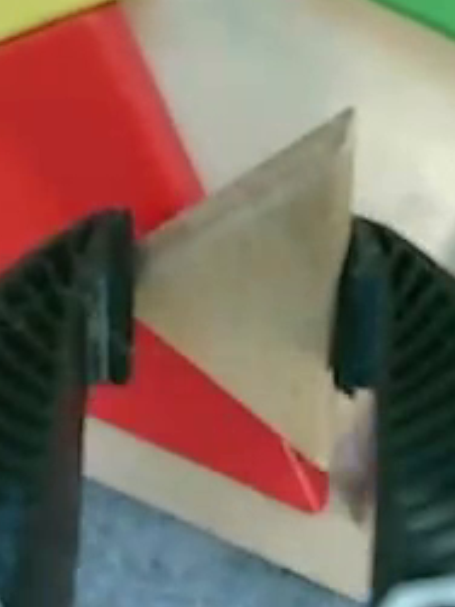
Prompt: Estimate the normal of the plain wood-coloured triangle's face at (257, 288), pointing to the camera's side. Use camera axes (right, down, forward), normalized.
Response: x=-0.22, y=0.60, z=-0.77

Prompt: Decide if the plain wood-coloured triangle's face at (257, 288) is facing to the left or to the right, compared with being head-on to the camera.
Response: To the left.

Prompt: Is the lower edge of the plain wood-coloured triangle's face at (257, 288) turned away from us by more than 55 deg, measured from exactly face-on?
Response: No.

